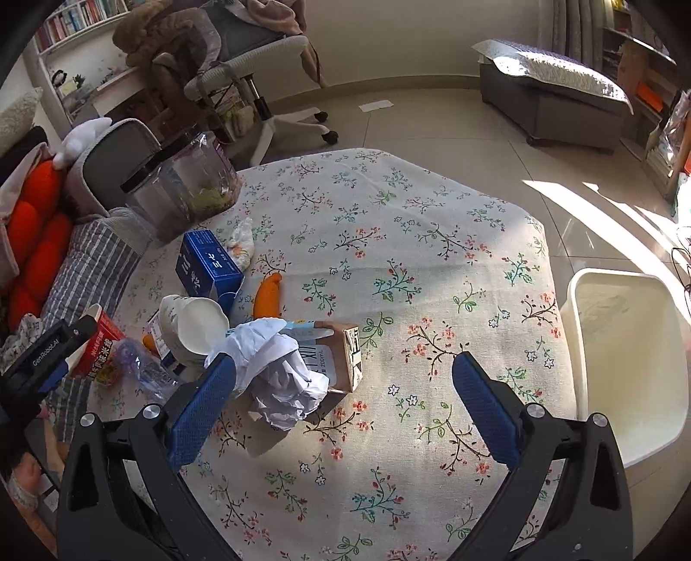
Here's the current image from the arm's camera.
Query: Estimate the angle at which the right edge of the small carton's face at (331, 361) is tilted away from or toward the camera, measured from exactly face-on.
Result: 28 deg toward the camera.
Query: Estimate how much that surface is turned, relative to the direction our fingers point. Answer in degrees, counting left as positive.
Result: 25
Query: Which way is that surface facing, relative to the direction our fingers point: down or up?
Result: Up.
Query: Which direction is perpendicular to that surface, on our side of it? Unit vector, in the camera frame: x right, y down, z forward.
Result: (-0.41, -0.01, -0.91)
